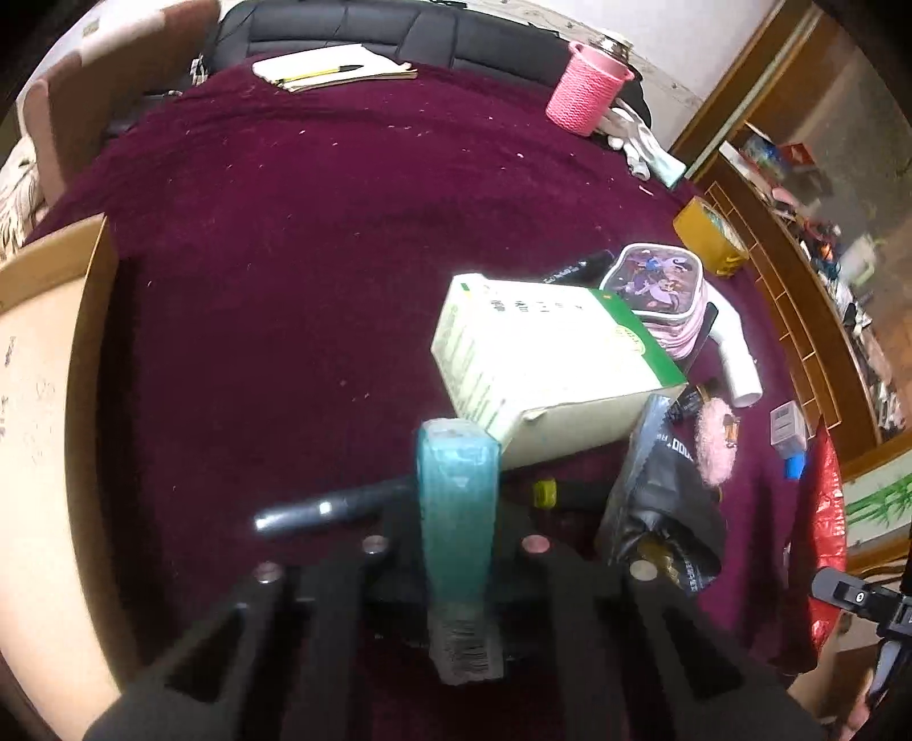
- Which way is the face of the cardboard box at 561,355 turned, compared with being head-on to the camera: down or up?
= Up
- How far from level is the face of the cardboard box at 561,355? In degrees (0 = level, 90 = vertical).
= 10°
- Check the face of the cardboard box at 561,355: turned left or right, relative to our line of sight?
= Right
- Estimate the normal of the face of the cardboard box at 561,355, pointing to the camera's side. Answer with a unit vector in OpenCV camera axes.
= x=0.22, y=-0.59, z=-0.78
